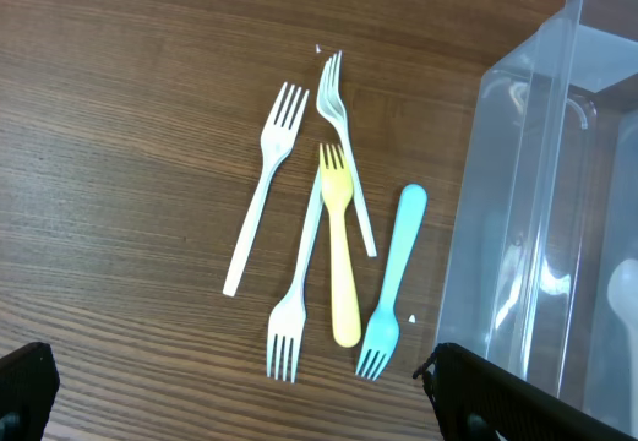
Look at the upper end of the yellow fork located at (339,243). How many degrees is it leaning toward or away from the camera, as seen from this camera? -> Away by 4 deg
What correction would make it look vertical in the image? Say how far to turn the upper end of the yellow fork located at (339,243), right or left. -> Turn it right by 4 deg
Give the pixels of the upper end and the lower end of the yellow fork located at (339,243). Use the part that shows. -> (332,143) and (346,347)
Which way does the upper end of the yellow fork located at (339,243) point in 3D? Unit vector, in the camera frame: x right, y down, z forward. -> [-0.06, -0.99, 0.13]
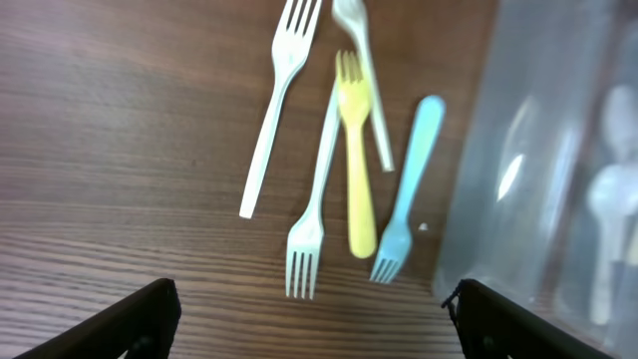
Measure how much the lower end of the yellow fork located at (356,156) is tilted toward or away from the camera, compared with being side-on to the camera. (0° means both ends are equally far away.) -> Away by 1 deg
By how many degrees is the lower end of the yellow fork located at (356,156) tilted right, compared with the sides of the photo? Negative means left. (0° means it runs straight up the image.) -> 4
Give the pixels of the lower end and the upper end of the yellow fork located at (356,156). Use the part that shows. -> (363,257) and (349,51)
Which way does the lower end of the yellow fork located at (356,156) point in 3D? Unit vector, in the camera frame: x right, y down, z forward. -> [0.08, 0.99, 0.08]
